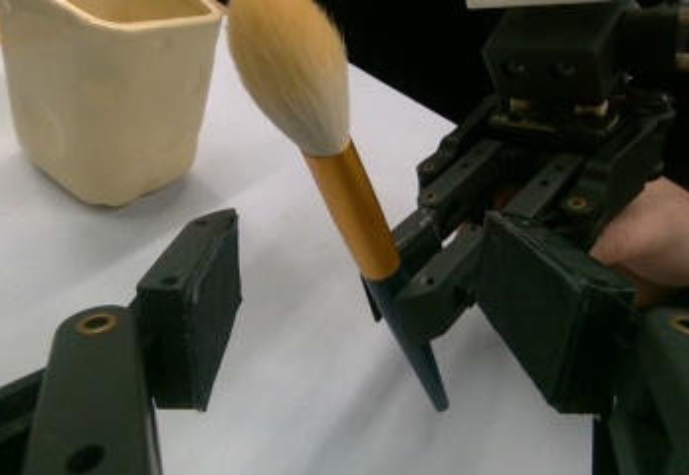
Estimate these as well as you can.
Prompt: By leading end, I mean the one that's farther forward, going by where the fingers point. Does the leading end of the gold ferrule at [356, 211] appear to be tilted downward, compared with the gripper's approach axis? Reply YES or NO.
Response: YES

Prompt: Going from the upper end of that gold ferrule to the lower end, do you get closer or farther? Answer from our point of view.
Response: farther

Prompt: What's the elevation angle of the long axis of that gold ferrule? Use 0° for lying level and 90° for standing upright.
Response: 49°

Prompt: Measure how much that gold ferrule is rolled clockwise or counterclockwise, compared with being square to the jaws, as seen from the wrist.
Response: counterclockwise by 25°

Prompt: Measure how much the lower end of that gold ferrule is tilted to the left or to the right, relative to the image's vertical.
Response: to the right by 25°

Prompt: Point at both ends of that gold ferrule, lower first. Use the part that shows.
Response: [386, 277] and [325, 145]

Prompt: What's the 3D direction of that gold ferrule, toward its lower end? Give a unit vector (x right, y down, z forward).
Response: x=0.33, y=0.65, z=0.68

